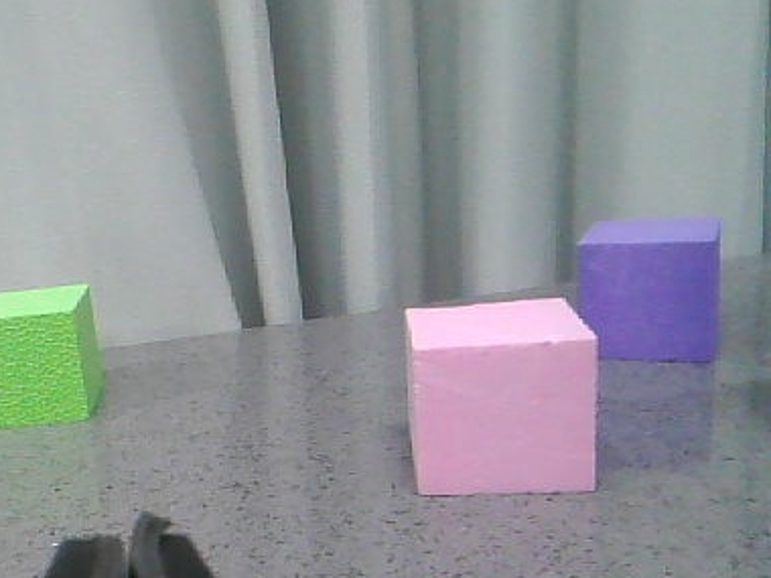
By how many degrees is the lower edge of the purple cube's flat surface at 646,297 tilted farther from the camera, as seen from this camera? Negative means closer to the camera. 15
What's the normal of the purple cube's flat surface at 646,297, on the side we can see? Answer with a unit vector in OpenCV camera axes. (-0.29, 0.25, -0.92)
